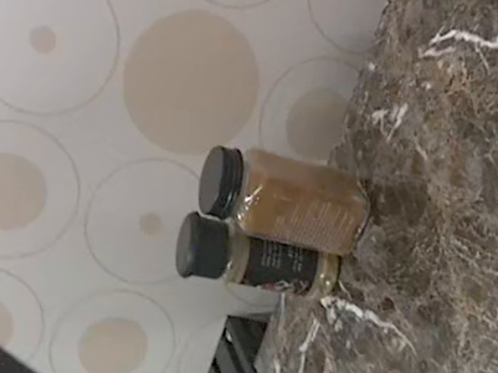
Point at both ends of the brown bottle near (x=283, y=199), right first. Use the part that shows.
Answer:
(x=364, y=225) and (x=200, y=173)
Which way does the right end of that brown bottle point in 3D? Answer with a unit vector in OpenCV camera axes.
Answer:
x=0.91, y=0.26, z=0.32
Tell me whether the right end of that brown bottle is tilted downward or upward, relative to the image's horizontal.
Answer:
downward
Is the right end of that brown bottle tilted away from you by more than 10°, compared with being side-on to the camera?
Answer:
yep
